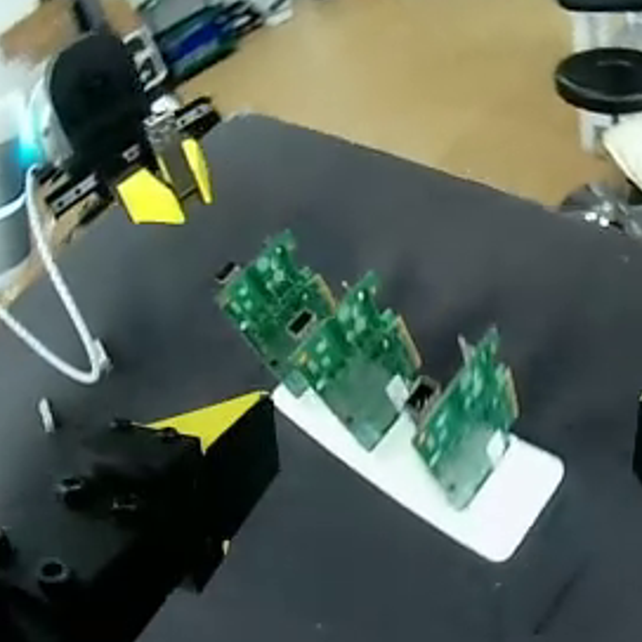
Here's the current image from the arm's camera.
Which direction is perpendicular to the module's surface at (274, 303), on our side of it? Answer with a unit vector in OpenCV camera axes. [0.65, 0.38, -0.66]
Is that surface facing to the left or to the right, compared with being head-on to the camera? To the right.
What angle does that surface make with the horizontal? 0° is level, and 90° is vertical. 90 degrees.
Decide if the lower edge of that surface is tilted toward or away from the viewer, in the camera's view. Away from the viewer.
